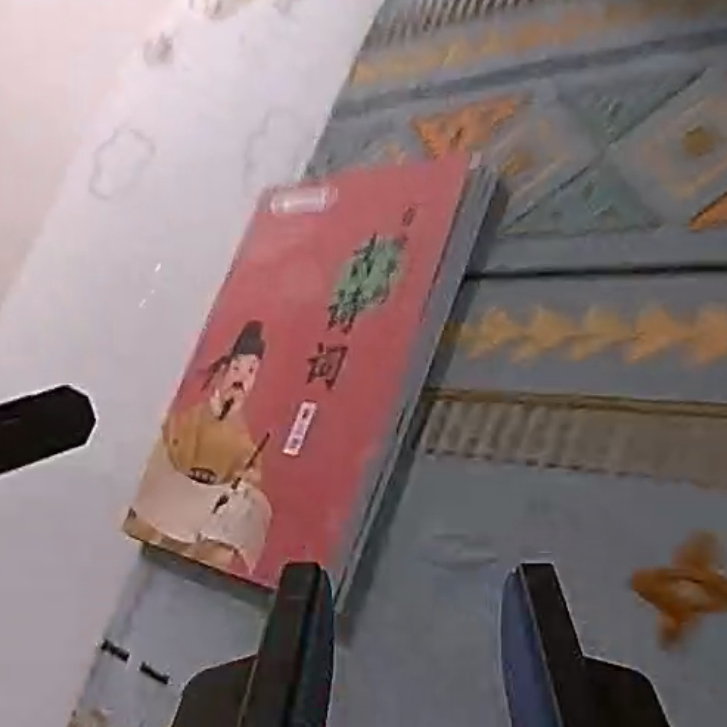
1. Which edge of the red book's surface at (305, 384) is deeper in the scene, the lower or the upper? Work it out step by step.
Normal (right, down, forward): x=-0.60, y=-0.45, z=-0.66
Result: upper
